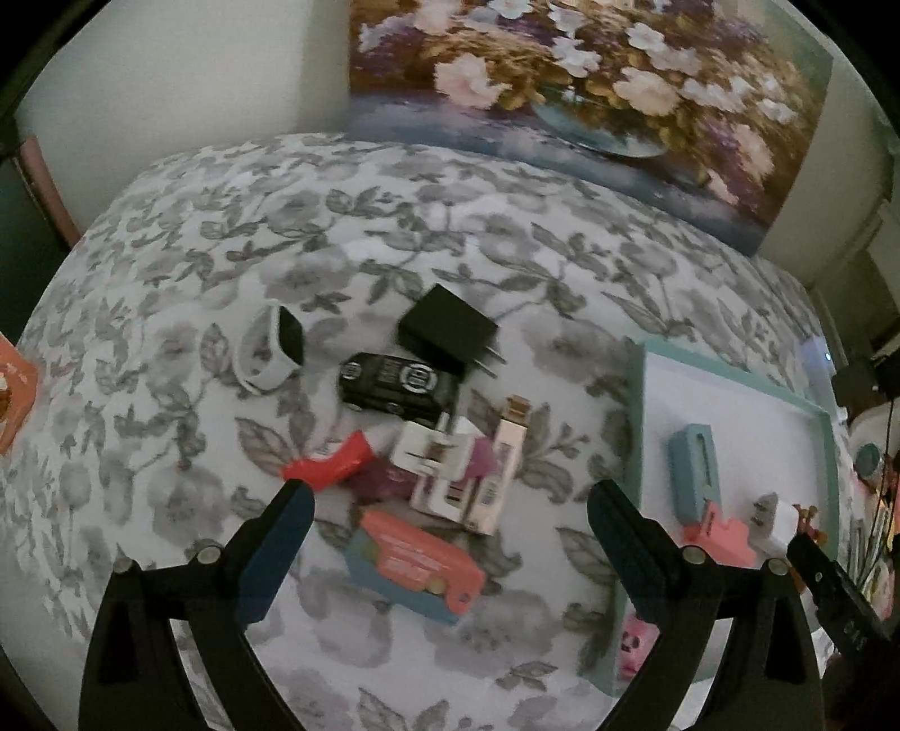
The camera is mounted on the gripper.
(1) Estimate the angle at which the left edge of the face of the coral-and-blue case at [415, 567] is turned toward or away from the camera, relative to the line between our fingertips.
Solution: 1 deg away
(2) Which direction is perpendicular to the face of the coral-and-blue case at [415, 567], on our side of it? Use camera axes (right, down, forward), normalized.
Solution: x=-0.01, y=-0.37, z=-0.93
